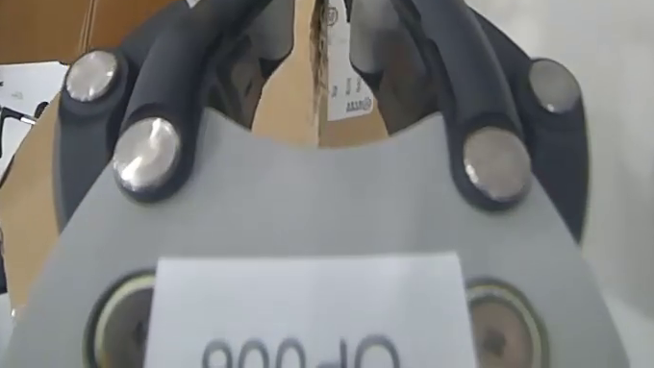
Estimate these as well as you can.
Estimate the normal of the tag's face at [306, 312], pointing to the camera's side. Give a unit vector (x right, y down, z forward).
(0.00, -0.32, -0.95)
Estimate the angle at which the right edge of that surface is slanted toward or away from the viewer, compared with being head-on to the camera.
toward by 2°
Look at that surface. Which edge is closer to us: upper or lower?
lower
